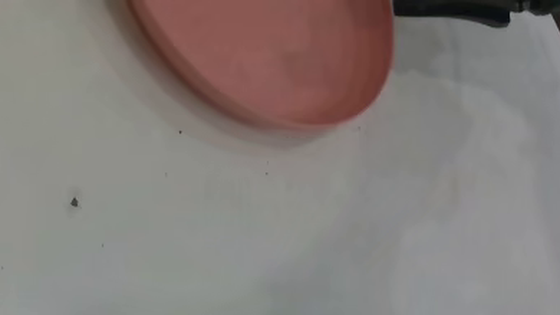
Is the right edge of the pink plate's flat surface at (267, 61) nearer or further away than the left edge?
further away

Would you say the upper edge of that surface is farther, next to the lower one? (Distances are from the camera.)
yes

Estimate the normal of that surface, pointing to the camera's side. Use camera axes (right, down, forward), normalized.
[0.60, -0.43, -0.68]

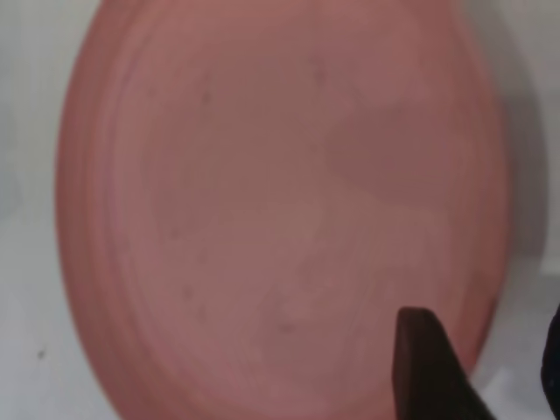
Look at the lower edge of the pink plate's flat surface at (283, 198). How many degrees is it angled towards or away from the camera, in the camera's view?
2° away

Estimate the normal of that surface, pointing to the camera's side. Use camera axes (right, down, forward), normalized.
[-0.61, 0.05, -0.79]

